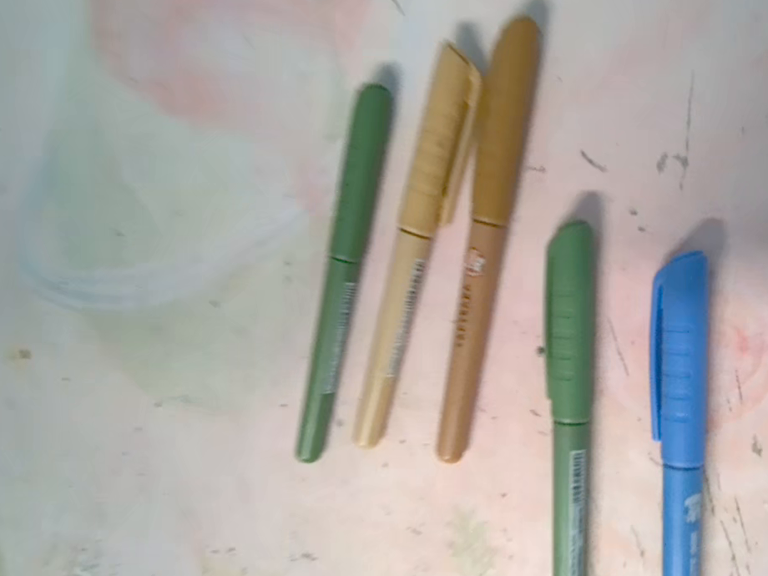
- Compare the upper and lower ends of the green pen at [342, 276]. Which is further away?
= lower
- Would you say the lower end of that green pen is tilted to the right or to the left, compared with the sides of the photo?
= left
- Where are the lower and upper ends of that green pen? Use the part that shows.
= [308, 462] and [378, 84]
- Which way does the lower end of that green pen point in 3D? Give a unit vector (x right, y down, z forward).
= x=-0.21, y=0.95, z=0.21
